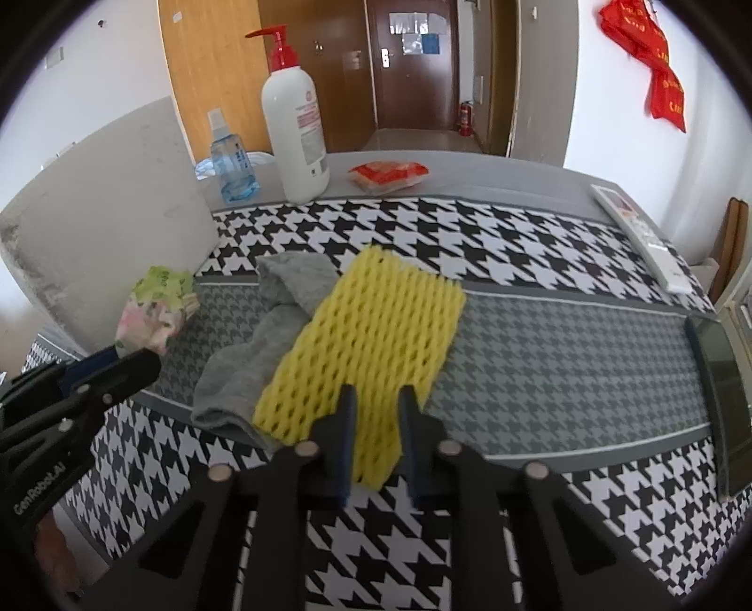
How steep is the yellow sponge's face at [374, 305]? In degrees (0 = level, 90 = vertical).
20 degrees
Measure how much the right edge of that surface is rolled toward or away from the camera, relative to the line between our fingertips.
11 degrees away
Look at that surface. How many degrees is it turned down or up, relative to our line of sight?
29 degrees up
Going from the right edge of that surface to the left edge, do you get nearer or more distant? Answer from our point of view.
nearer
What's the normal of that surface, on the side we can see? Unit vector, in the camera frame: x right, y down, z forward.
x=0.20, y=-0.48, z=-0.86
